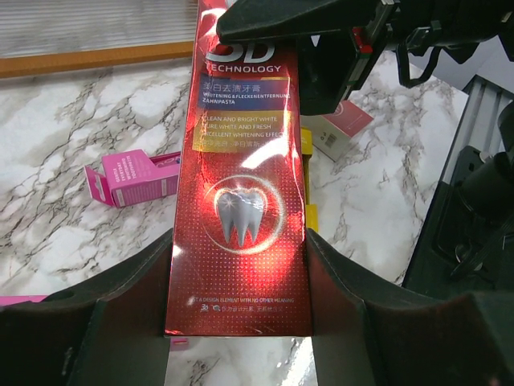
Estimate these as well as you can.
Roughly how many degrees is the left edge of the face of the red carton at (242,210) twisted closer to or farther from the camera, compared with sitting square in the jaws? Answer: 5° closer to the camera
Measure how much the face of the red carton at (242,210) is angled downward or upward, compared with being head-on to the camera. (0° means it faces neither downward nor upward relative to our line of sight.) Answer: 20° upward
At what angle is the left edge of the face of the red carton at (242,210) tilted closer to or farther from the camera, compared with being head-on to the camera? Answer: 2° closer to the camera
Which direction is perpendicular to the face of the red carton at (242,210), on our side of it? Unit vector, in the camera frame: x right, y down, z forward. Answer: (0.08, -0.40, -0.91)
